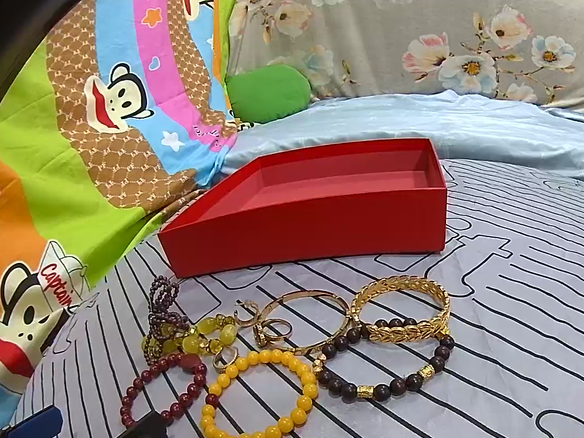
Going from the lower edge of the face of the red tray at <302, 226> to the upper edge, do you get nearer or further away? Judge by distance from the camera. nearer
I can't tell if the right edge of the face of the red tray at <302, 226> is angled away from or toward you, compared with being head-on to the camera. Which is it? toward
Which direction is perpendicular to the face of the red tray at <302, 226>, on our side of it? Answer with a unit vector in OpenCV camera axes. x=-0.25, y=0.42, z=-0.87
